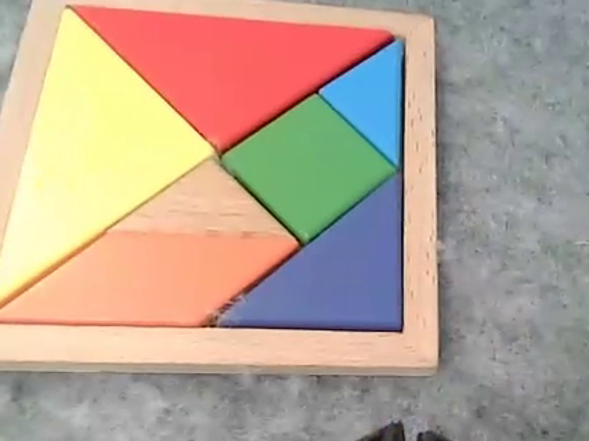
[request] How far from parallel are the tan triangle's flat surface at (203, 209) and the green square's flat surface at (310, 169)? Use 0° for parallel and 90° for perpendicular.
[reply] 1°
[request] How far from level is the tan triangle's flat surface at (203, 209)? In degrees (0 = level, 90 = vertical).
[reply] 1°
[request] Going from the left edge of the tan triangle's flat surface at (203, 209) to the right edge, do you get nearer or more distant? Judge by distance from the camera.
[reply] Nearer
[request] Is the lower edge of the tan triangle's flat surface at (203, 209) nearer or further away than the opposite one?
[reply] Nearer
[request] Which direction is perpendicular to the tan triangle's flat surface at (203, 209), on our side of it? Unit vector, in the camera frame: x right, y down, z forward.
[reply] [-0.10, -0.48, -0.87]
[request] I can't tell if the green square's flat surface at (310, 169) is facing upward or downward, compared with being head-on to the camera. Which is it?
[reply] Up
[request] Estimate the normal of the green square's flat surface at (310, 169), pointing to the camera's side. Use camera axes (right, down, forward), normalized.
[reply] [-0.10, -0.47, -0.88]
